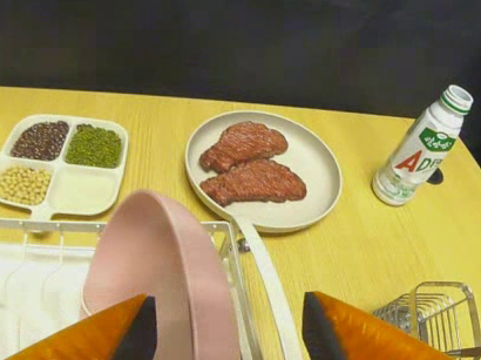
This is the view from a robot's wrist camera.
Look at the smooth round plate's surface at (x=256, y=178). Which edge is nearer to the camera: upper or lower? Lower.
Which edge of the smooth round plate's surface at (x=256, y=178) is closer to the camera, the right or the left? Left.
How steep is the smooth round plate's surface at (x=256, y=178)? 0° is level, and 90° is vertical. 4°.
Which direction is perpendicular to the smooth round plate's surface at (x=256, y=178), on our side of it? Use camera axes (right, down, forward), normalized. (0.26, -0.61, -0.75)
